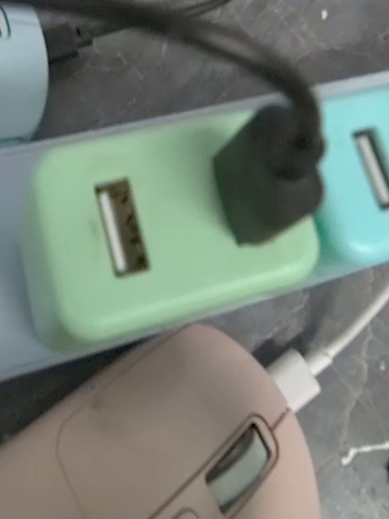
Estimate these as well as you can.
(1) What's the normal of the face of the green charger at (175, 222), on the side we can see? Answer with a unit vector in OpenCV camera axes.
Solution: x=0.28, y=-0.13, z=-0.95
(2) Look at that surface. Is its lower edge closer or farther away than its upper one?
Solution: Closer
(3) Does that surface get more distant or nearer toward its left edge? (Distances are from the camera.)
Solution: Nearer
